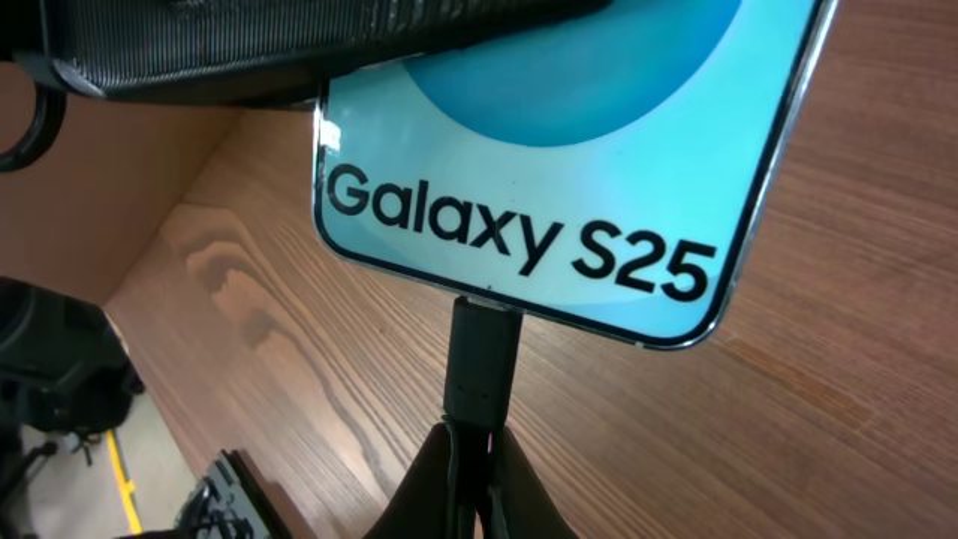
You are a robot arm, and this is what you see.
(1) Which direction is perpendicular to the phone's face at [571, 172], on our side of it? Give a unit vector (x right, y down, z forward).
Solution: [-0.31, 0.22, -0.93]
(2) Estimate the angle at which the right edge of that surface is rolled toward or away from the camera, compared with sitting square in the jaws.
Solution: Toward by 18 degrees.
